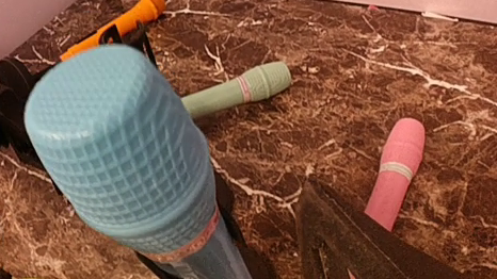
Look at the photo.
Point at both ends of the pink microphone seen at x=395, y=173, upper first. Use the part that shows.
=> x=412, y=118 and x=375, y=226
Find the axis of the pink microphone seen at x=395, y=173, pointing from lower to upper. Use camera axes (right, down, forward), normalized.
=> [0.46, -0.82, 0.33]
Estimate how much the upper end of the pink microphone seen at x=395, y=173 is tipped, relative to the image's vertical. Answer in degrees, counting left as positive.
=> -19
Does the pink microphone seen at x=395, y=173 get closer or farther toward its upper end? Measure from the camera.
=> farther
